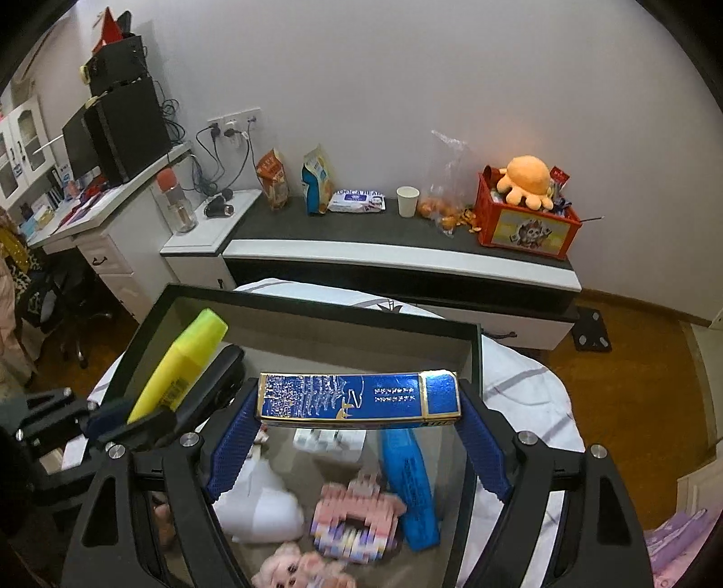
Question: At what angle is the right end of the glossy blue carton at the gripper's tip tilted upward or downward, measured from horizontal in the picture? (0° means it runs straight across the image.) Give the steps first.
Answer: Ends: right (461, 396); left (257, 400)
Result: Up by 1 degree

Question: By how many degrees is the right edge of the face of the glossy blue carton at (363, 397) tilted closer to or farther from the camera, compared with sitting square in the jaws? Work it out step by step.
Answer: Normal (right, down, forward): [-0.02, -0.61, -0.79]
Line between the fingertips: [1.00, 0.00, 0.02]
Result: Closer by 2 degrees

